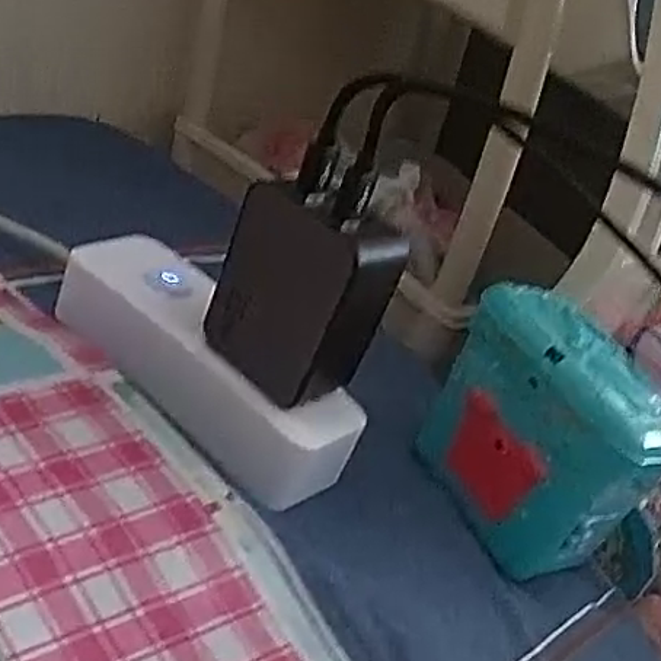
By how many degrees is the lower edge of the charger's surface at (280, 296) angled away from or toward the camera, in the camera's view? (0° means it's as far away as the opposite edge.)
away by 13°
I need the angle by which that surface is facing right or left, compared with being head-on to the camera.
left by 31°
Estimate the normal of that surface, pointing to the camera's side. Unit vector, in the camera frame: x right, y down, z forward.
[-0.47, 0.20, -0.86]
